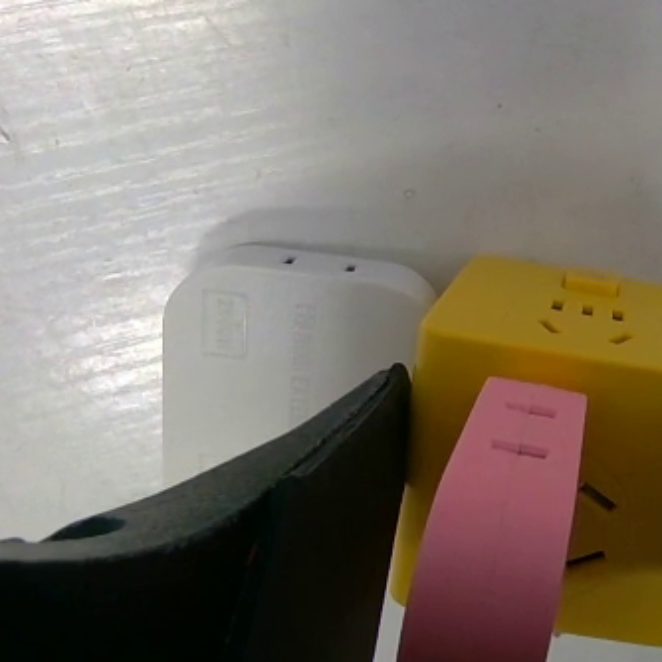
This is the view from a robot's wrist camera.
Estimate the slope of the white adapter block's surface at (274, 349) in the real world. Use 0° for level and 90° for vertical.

12 degrees.

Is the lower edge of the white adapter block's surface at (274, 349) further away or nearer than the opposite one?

Further away.

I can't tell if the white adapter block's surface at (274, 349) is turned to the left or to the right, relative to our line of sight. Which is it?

Left.

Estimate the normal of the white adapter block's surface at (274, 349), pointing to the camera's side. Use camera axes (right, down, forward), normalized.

x=-0.21, y=0.27, z=-0.94

